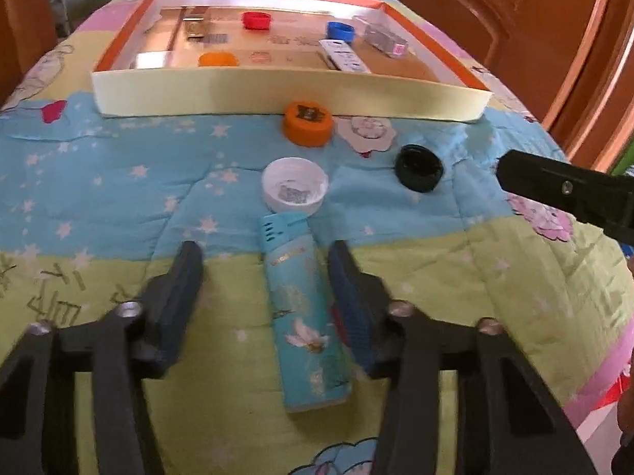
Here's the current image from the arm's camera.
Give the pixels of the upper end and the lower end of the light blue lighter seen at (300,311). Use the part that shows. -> (283,211) and (316,408)
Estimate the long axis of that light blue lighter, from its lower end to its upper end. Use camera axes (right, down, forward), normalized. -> (-0.20, -0.84, 0.50)
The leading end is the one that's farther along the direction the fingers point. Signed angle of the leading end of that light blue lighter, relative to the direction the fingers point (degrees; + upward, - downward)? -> 30
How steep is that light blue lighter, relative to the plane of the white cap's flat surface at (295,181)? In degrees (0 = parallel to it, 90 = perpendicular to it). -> 5 degrees
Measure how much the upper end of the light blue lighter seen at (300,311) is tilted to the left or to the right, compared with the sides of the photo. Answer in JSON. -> {"direction": "left", "degrees": 10}
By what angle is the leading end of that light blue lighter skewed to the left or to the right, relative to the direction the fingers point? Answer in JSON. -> {"direction": "left", "degrees": 7}
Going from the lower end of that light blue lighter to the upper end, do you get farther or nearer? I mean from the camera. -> Farther
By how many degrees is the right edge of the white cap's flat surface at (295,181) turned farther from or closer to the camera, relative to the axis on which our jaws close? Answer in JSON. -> {"direction": "farther", "degrees": 3}
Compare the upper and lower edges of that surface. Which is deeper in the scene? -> Upper
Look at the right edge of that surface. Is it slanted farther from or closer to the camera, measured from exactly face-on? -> Farther
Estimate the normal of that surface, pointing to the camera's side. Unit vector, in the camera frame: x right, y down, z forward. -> (0.20, -0.46, -0.86)
